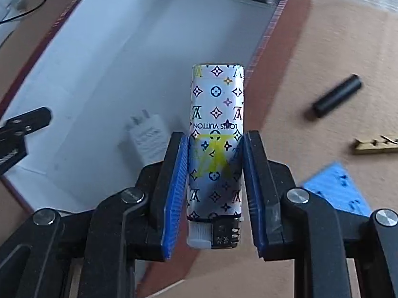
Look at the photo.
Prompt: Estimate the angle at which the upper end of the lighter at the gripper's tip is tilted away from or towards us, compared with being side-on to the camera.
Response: 3° towards

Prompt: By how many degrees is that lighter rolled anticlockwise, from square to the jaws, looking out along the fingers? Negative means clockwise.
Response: -4

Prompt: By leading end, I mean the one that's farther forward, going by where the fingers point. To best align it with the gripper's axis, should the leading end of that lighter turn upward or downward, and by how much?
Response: Turn it 60° down

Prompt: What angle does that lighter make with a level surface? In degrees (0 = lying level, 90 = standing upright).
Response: 16°

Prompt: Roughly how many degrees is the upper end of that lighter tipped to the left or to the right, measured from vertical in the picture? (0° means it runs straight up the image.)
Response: 4° right

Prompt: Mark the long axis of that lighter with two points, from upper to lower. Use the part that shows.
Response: column 222, row 63 and column 210, row 249

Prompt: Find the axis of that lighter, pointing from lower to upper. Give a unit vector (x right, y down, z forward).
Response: [0.07, -1.00, -0.03]

